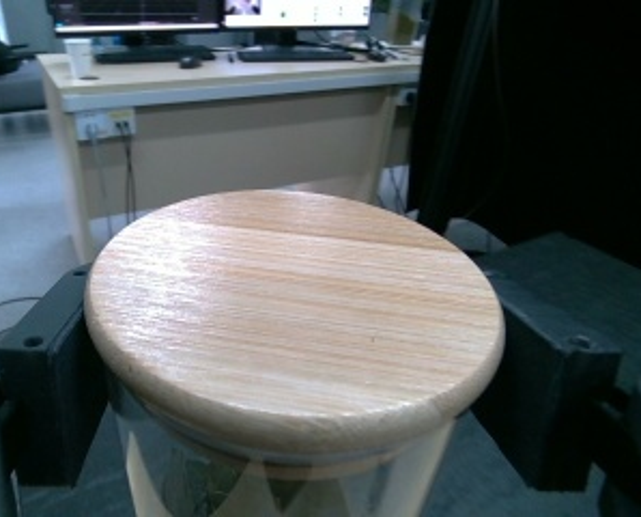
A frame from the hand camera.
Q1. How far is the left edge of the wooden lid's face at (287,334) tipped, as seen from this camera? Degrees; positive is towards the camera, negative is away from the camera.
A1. 8

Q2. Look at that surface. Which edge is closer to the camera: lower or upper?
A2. The lower edge

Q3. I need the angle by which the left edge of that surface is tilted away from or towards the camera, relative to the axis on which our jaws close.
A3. Towards the camera by 1°

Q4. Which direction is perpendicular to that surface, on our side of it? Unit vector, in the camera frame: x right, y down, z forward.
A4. [0.12, -0.83, -0.55]

